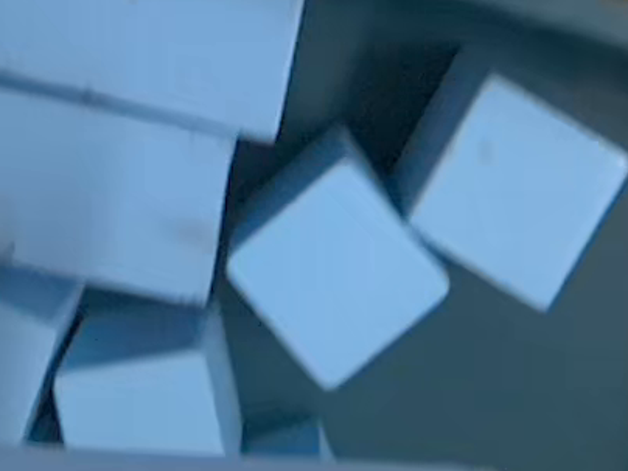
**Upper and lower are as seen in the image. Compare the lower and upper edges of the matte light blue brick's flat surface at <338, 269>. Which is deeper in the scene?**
The lower edge

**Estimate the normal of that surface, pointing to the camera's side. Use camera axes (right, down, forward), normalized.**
x=-0.03, y=0.33, z=-0.94

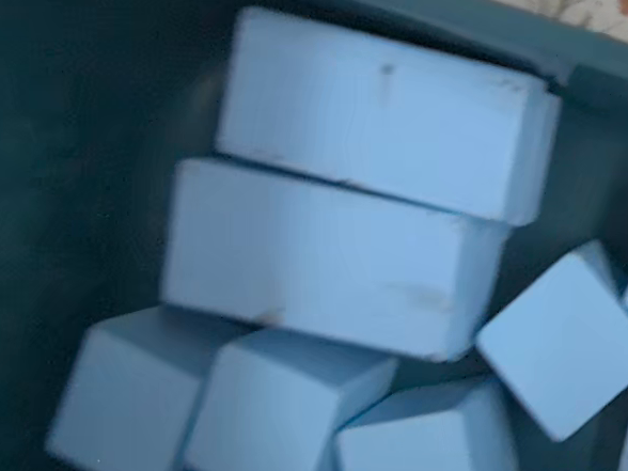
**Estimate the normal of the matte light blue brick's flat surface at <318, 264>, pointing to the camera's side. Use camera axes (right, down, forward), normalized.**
x=-0.50, y=0.08, z=-0.86

